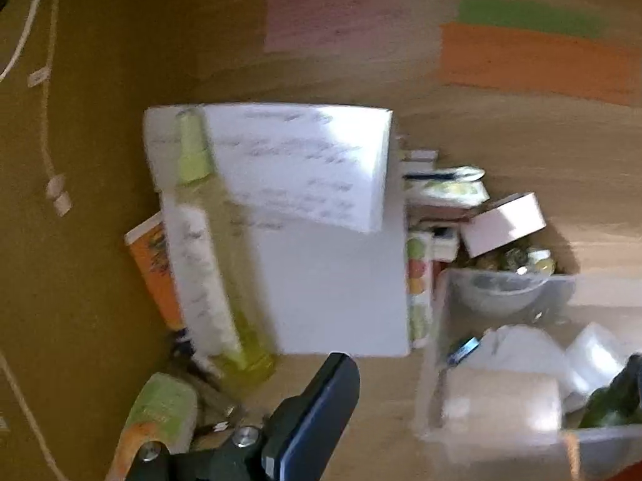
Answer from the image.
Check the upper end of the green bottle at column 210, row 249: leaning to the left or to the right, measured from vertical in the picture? to the left
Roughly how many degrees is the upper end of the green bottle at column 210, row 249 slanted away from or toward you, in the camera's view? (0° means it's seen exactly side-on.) 23 degrees toward me
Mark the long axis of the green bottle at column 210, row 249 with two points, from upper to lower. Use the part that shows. column 191, row 108 and column 253, row 386
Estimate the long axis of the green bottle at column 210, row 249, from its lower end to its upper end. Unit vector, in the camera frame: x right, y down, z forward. x=-0.11, y=-0.92, z=-0.38
